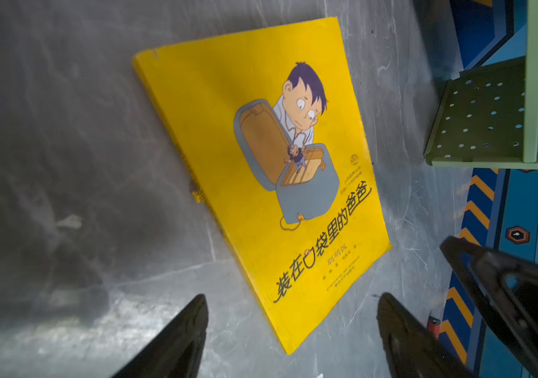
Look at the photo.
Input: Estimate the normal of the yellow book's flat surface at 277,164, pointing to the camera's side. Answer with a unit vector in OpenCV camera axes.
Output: [0.52, 0.11, -0.85]
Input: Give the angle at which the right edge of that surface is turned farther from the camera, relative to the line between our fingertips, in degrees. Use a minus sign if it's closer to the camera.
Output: 38
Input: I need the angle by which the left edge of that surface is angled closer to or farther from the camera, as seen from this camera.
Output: Closer to the camera by 34°
